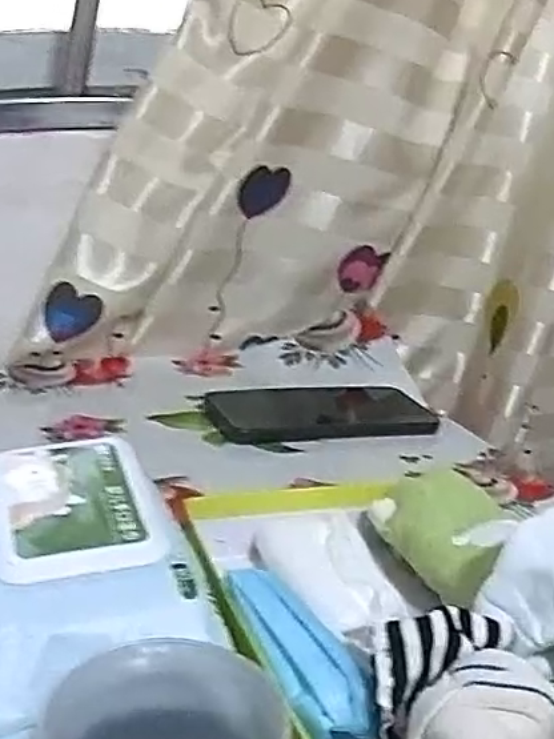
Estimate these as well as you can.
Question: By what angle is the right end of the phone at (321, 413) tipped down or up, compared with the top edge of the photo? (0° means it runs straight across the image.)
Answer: 3 degrees up

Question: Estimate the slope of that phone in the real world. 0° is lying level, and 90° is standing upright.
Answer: 0 degrees

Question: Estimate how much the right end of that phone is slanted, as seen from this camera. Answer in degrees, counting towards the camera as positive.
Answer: -27

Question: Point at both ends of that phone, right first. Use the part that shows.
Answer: (438, 410) and (203, 421)

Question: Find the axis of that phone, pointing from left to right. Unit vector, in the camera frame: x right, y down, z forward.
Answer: x=0.92, y=-0.02, z=0.39

